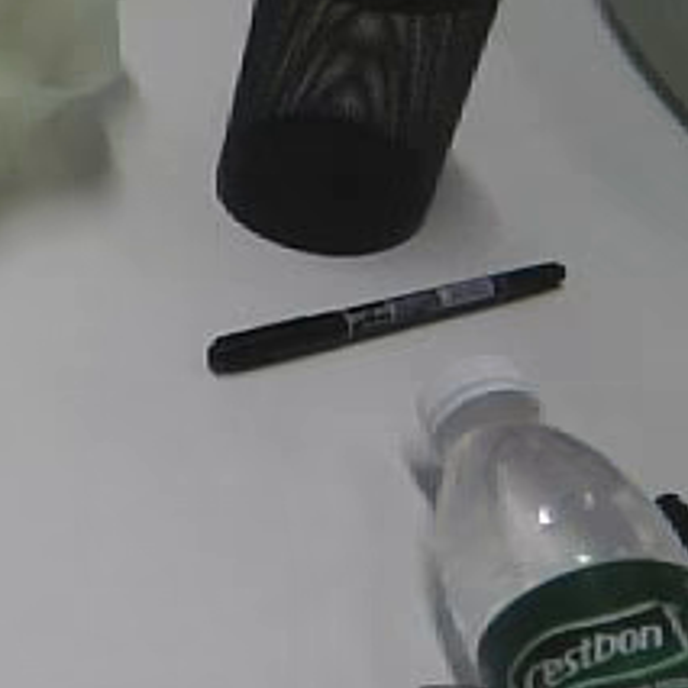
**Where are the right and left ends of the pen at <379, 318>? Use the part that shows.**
<564, 273> and <207, 360>

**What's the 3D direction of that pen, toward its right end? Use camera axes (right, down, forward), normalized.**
[0.83, -0.19, 0.53]

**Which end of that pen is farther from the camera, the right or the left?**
the right end

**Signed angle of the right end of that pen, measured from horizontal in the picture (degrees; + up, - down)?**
14

